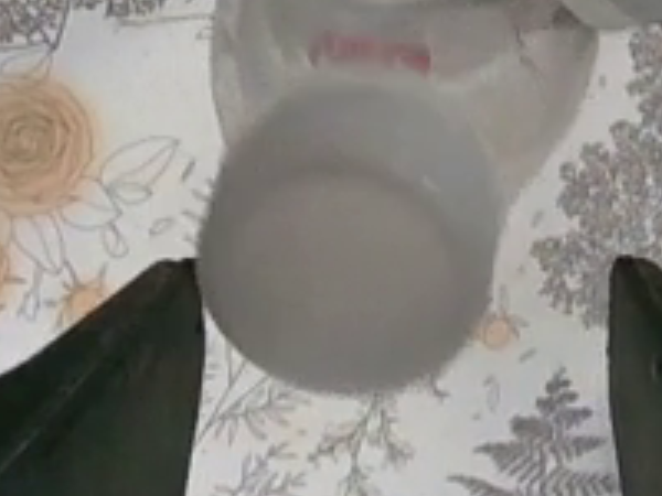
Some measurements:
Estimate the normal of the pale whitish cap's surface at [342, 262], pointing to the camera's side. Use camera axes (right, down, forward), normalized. x=-0.11, y=0.40, z=-0.91
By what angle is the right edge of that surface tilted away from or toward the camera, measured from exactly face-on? Toward the camera by 7°.
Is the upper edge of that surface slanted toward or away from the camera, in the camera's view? Toward the camera.
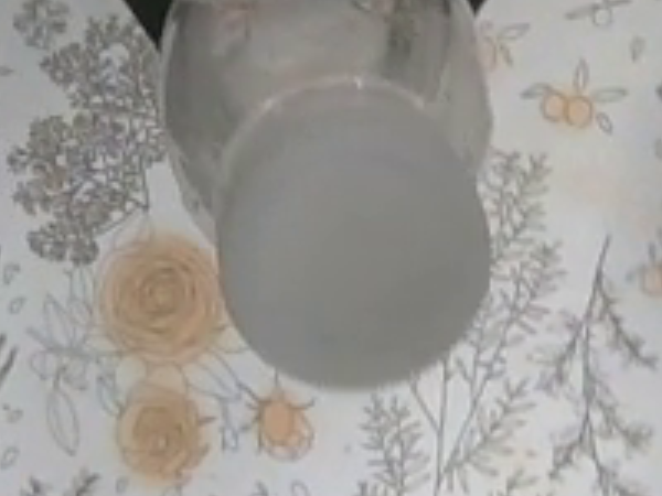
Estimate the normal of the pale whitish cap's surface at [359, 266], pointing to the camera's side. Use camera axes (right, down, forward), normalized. x=0.05, y=0.29, z=-0.96
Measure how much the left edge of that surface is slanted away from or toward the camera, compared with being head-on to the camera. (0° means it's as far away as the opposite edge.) Toward the camera by 4°.
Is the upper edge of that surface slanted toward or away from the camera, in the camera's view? Toward the camera.
